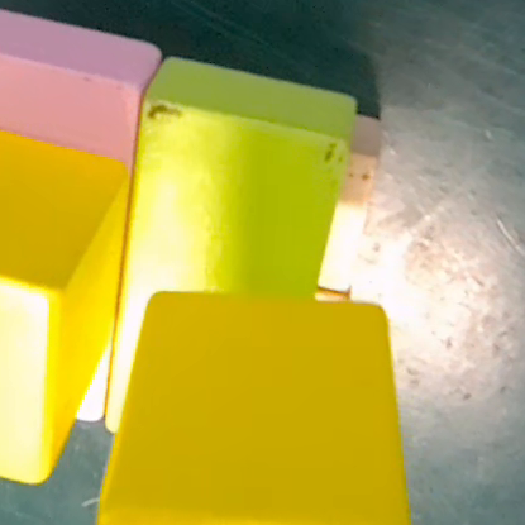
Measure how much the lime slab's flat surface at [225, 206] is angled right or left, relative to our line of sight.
9 degrees left
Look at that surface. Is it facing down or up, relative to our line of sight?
down
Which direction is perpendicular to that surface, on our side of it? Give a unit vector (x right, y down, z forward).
(-0.10, 0.52, -0.85)
